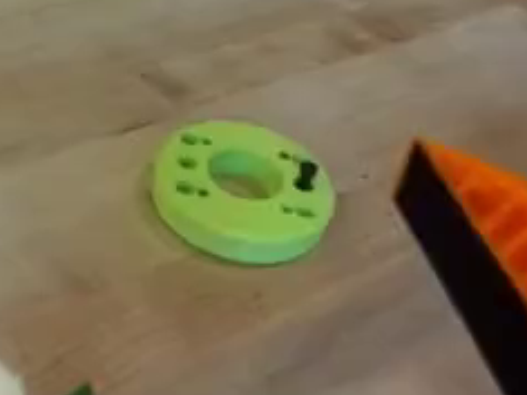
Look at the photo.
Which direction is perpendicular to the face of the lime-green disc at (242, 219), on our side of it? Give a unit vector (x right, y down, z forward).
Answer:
(0.25, -0.72, -0.65)
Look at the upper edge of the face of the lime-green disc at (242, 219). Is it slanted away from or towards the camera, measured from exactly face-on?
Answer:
Away from the camera
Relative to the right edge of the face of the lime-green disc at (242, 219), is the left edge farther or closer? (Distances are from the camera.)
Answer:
Closer
